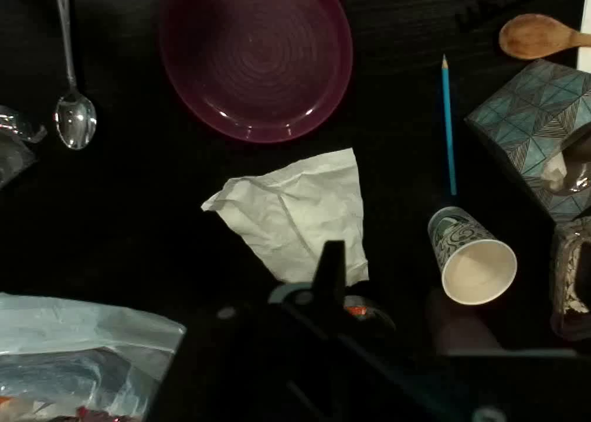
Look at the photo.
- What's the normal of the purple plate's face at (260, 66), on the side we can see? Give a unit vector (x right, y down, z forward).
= [-0.01, 0.42, -0.91]
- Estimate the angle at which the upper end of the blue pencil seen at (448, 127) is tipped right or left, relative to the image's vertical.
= 4 degrees left.
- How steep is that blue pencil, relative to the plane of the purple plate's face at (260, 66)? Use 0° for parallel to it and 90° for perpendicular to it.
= 0 degrees.
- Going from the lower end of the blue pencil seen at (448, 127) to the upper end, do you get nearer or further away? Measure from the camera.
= Nearer.
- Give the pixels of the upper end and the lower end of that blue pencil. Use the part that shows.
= (443, 54) and (453, 195)
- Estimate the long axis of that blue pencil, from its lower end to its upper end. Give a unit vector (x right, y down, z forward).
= [-0.22, -0.89, -0.40]
